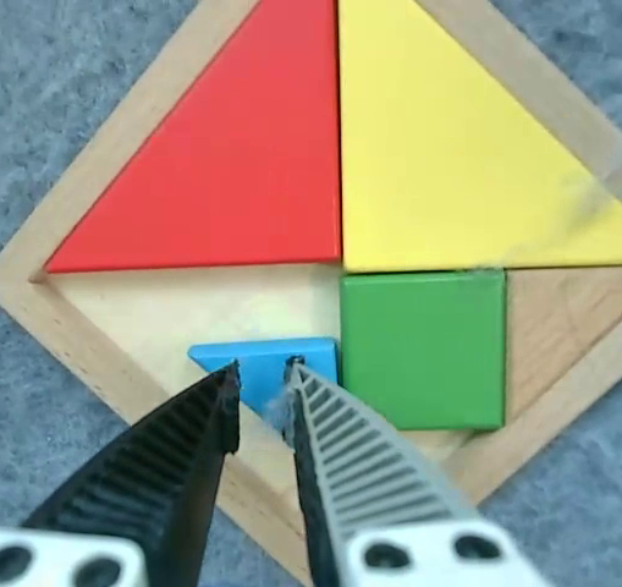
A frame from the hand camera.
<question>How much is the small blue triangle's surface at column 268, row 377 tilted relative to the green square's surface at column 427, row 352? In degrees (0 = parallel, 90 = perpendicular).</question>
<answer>7°</answer>
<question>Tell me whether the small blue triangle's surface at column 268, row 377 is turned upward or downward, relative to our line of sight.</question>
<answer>down</answer>
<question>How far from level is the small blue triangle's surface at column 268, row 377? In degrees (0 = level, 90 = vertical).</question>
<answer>9°</answer>
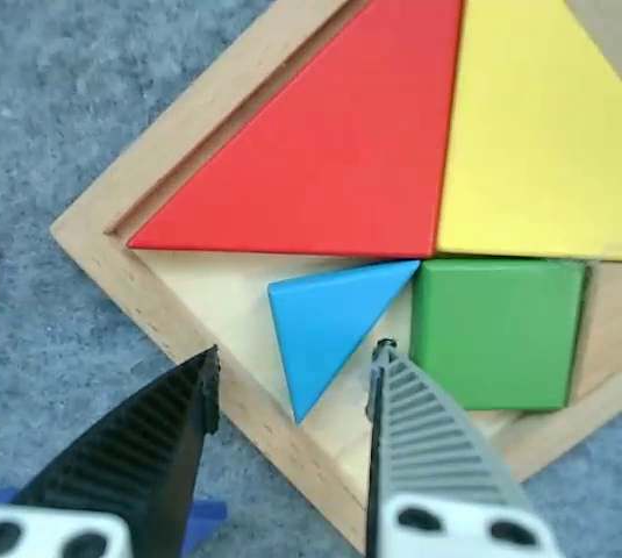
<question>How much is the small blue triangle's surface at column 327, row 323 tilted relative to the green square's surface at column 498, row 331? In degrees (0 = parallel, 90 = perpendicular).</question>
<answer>3°</answer>
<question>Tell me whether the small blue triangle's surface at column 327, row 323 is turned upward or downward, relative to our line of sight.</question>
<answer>down</answer>
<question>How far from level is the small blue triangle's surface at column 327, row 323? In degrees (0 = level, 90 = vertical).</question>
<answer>0°</answer>
